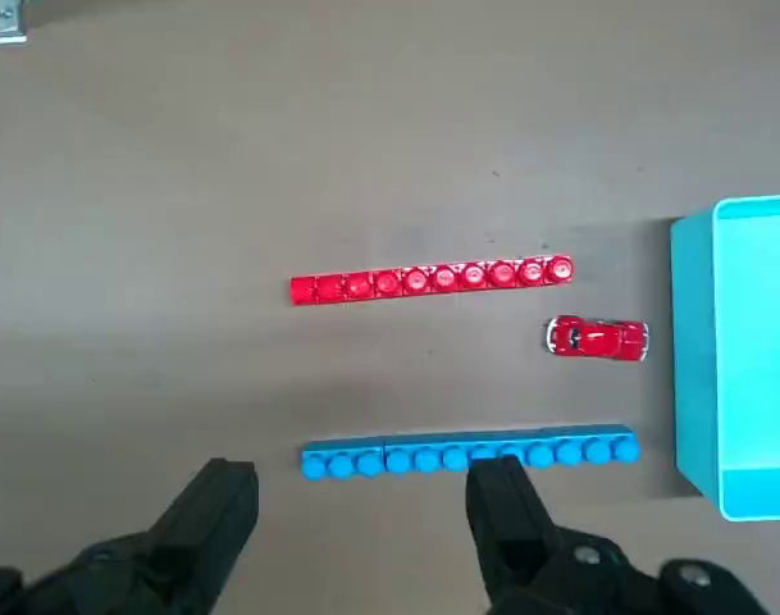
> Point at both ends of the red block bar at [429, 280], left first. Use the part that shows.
[290, 292] and [573, 268]
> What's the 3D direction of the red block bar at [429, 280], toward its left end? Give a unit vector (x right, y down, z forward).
x=-1.00, y=0.08, z=-0.01
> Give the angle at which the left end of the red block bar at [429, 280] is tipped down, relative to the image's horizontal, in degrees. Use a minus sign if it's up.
5
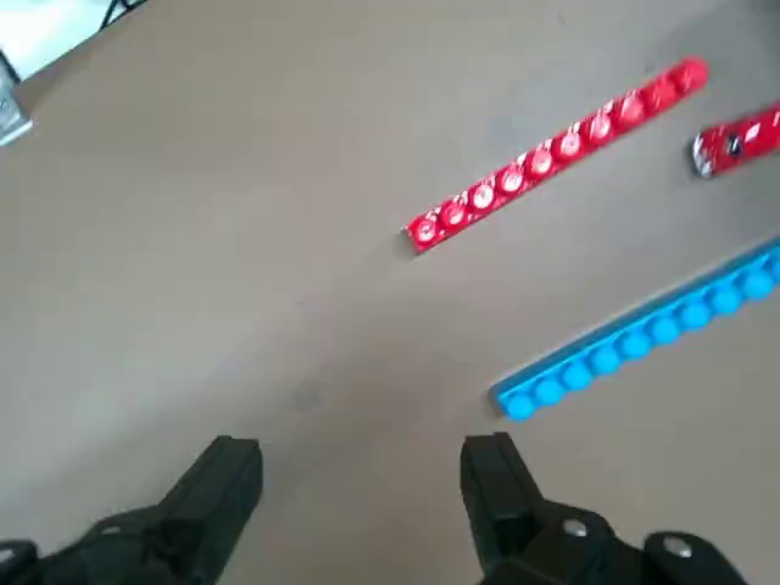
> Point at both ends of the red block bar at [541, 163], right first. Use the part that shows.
[707, 65] and [410, 240]
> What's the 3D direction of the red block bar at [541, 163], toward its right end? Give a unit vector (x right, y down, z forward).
x=0.86, y=-0.50, z=-0.08
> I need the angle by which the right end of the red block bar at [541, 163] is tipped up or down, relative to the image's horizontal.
30 degrees up
